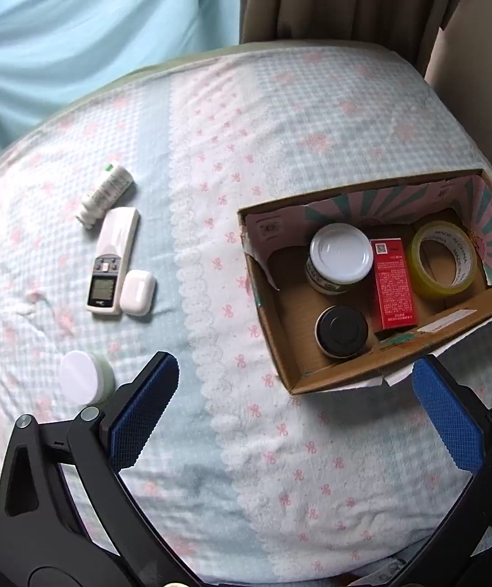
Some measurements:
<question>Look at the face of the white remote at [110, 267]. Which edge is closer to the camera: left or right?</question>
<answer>Right.</answer>
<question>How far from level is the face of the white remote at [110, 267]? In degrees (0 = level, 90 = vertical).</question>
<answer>1°.</answer>
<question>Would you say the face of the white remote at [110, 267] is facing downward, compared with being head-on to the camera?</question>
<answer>No.</answer>
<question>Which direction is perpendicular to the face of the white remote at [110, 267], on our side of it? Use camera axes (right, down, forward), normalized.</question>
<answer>[-0.13, -0.24, -0.96]</answer>
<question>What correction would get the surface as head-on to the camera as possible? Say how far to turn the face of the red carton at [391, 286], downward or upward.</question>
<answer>Turn it 17° down.</answer>
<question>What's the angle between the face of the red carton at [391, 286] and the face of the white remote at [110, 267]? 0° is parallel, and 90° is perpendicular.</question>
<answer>1°.</answer>
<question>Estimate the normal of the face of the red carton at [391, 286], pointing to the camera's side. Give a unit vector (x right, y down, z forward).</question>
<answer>[-0.15, -0.25, -0.96]</answer>
